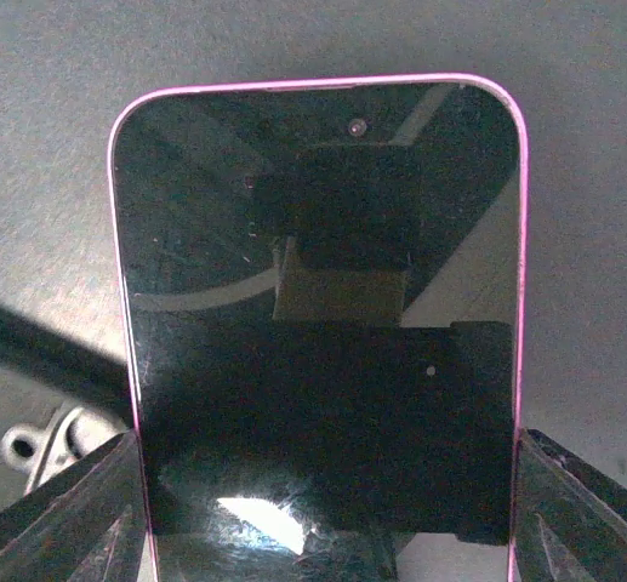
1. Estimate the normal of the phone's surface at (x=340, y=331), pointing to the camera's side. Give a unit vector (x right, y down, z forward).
(-0.06, 0.12, -0.99)
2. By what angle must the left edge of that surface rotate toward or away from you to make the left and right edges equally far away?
0 degrees
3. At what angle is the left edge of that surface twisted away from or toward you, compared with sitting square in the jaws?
2 degrees away from me
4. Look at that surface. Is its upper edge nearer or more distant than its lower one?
nearer
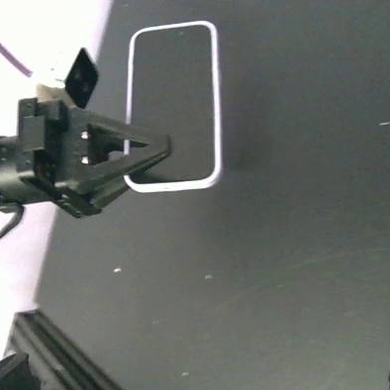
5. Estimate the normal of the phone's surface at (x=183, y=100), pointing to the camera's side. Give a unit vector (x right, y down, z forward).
(-0.29, -0.30, -0.91)
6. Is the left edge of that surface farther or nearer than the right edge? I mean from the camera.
farther
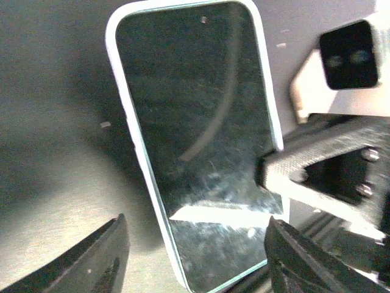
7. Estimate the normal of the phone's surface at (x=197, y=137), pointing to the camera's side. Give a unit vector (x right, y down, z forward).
(0.40, 0.14, -0.90)
